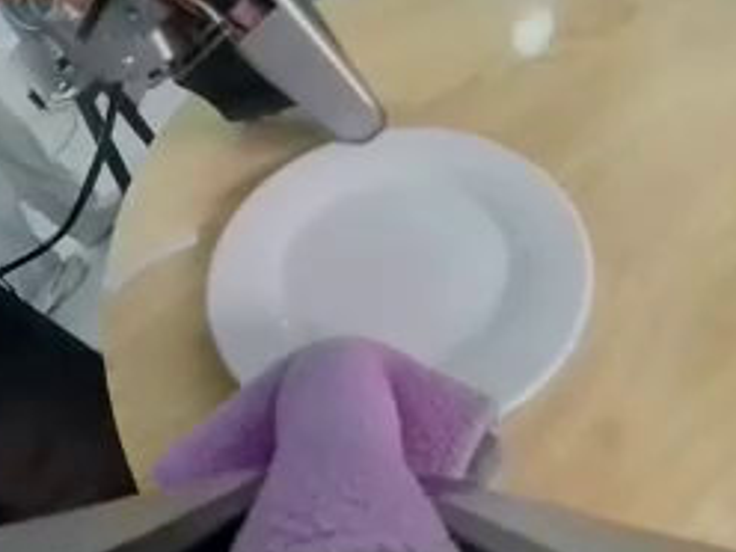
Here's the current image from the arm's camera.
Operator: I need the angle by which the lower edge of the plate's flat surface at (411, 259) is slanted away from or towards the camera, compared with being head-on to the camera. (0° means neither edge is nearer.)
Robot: towards the camera by 32°
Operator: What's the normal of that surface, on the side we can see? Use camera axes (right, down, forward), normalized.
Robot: x=-0.17, y=-0.50, z=-0.85
